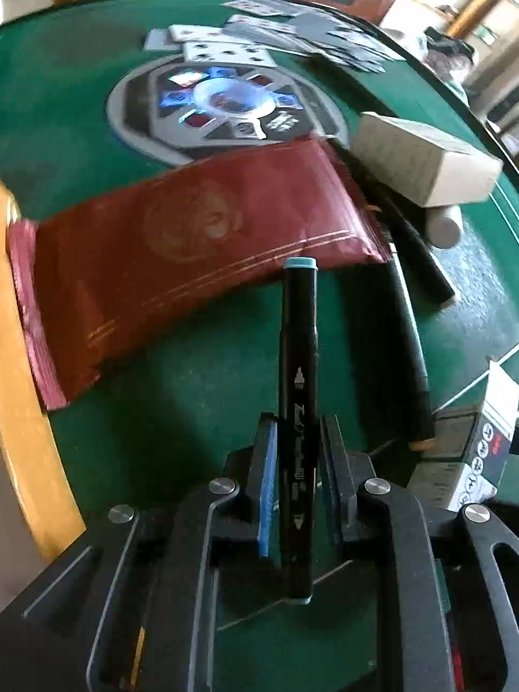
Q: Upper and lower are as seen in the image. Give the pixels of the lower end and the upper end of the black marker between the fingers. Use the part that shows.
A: <296, 604> and <301, 256>
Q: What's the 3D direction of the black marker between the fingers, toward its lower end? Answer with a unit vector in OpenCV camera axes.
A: (-0.02, 1.00, -0.07)
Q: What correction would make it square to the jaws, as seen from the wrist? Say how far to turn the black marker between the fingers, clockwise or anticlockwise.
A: 0 deg
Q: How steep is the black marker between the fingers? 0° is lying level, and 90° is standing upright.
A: 12 deg
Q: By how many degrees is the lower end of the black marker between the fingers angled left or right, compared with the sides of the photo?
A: Left by 1 deg
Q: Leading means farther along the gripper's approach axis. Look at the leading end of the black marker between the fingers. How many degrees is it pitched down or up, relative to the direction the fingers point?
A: Up by 71 deg
